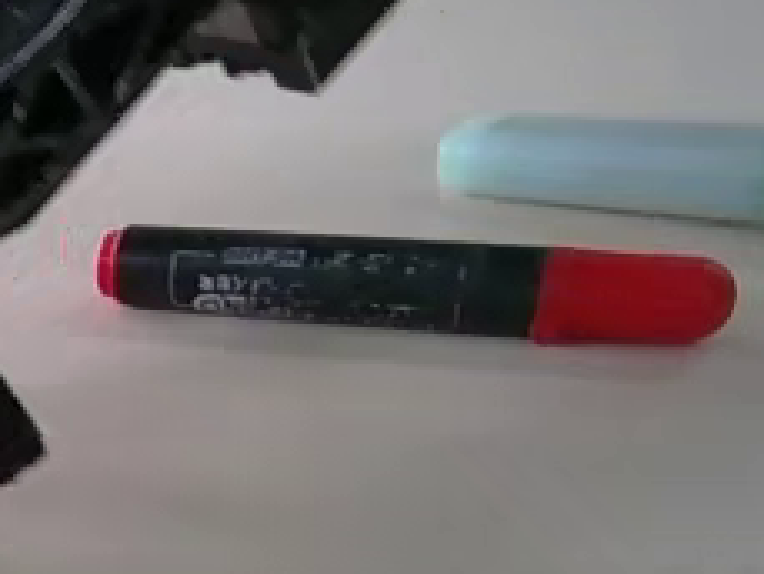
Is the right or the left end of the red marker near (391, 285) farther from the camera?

left

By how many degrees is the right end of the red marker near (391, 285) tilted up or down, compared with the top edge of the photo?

4 deg down

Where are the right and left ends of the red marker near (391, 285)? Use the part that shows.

(733, 311) and (97, 263)

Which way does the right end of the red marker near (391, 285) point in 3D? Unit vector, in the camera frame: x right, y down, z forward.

[0.98, 0.12, -0.17]

